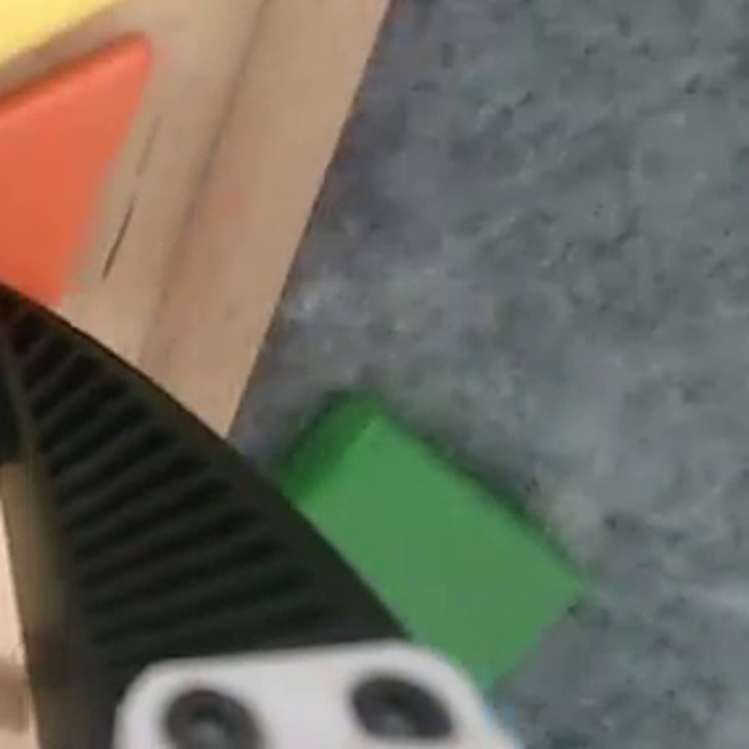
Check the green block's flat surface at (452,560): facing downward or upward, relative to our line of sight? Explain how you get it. Normal (right, down, forward): [0.29, 0.43, -0.86]
Result: downward
